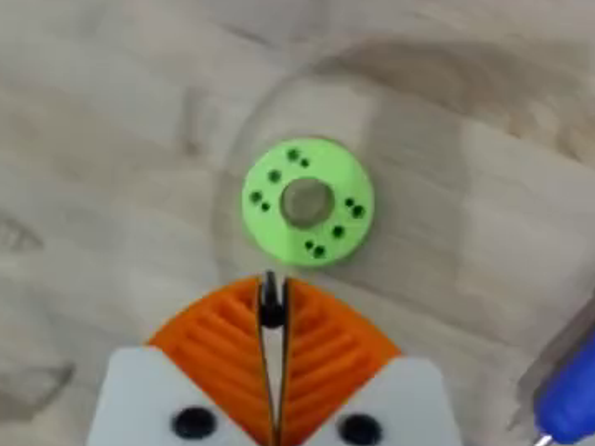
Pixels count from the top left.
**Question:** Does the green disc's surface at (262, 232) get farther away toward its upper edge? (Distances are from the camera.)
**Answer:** no

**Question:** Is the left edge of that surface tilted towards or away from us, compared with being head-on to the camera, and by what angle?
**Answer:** away from us by 4 degrees

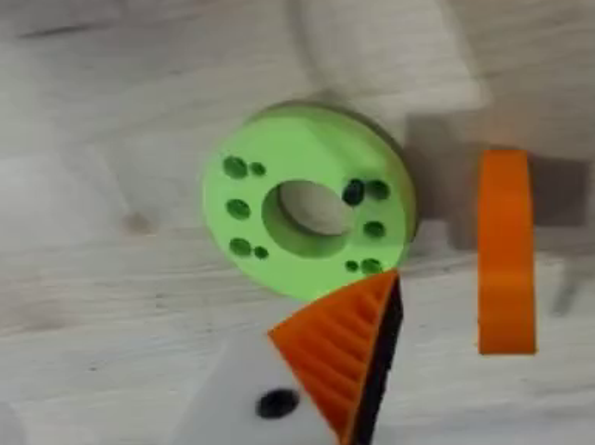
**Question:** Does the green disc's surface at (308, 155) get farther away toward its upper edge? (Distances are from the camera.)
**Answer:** no

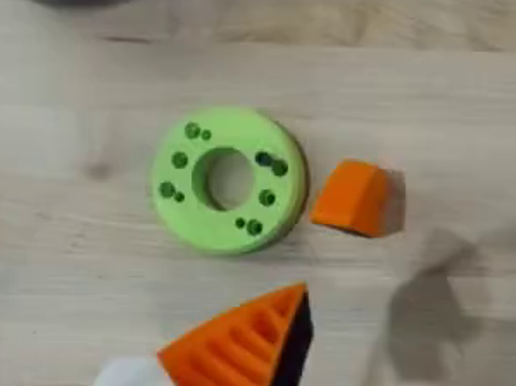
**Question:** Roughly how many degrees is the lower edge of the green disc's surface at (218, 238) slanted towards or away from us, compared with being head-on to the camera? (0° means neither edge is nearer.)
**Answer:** towards us by 3 degrees

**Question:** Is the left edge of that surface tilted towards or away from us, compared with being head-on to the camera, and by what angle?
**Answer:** away from us by 23 degrees

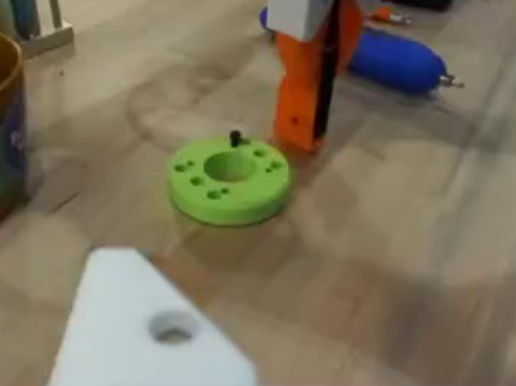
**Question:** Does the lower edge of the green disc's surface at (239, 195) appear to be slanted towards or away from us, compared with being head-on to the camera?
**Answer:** towards us

